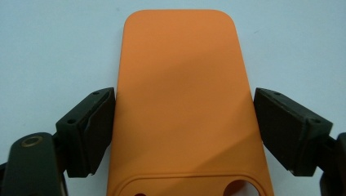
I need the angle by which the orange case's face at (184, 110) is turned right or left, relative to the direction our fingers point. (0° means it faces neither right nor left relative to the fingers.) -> right by 2°
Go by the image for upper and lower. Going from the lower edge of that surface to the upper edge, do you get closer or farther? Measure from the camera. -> farther
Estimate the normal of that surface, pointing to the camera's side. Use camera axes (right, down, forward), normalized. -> x=0.02, y=-0.39, z=-0.92
